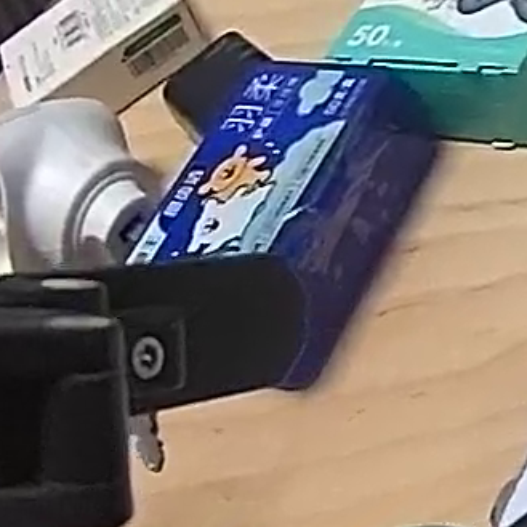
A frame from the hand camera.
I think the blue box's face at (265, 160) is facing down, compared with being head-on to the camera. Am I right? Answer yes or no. No
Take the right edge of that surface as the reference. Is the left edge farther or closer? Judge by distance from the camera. Farther
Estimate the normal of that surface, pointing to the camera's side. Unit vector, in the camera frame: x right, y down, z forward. [-0.47, -0.61, -0.63]
